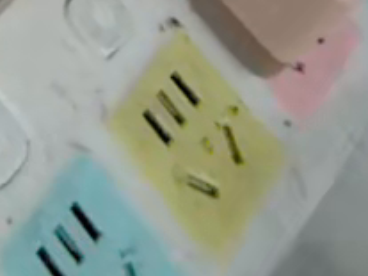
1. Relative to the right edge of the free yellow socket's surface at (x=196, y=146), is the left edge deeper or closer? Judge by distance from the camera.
Closer
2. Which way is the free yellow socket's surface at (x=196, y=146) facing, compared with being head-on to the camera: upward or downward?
Upward
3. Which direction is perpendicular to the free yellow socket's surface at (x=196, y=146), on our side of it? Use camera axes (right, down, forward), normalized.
[0.43, -0.30, -0.85]
